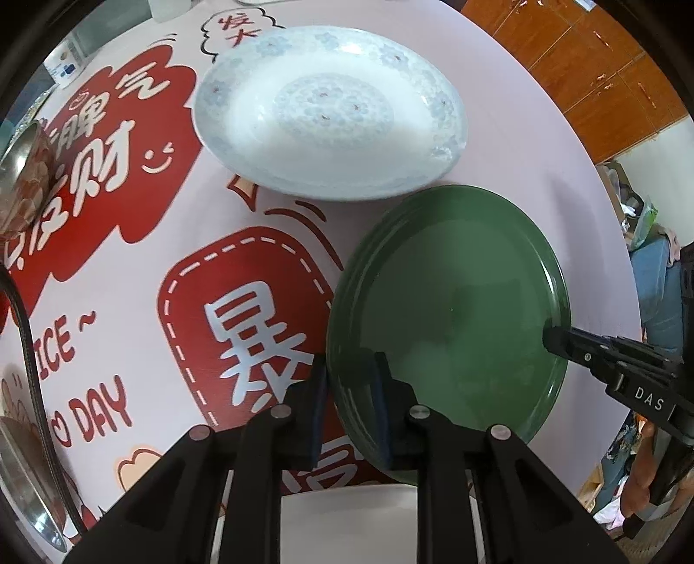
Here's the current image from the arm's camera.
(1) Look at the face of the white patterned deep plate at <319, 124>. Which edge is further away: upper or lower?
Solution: Upper
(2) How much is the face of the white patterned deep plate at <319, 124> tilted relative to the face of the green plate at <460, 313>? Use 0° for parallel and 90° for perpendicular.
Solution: 4°
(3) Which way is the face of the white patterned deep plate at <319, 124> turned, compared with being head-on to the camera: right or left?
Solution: Right
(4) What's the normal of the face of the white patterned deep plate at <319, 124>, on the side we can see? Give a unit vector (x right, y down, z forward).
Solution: (0.21, -0.12, -0.97)
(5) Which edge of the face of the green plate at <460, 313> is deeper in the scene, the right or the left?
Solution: Right
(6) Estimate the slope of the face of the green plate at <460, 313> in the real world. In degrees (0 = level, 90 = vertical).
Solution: 1°
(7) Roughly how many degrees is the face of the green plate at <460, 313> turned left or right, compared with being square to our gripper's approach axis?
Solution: 8° right
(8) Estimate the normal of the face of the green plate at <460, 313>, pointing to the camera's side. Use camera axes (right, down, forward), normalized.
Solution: (0.15, -0.15, -0.98)
